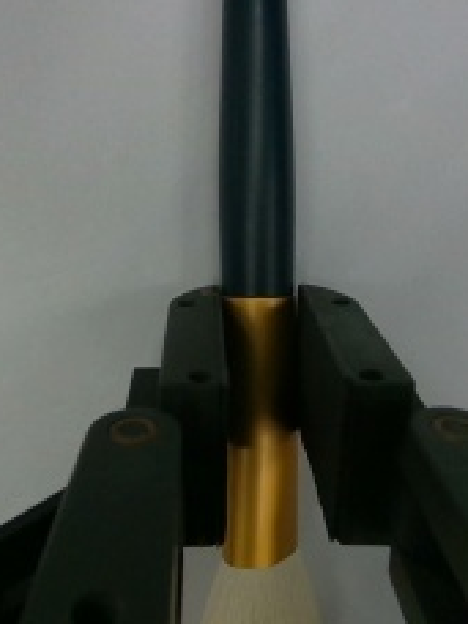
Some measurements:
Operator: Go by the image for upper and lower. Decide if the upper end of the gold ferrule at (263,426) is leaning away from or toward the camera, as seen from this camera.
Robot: Toward.
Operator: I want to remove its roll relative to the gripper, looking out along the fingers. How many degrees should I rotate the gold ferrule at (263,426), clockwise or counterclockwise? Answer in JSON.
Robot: {"turn": "none", "degrees": 0}
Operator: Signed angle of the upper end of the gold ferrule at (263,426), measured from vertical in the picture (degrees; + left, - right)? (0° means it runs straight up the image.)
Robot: 0
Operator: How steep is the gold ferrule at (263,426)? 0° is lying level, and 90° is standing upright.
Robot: 2°.
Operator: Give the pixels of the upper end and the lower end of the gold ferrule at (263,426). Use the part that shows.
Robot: (263,296) and (263,568)
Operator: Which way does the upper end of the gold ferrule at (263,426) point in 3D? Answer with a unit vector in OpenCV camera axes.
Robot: (0.00, -1.00, -0.10)
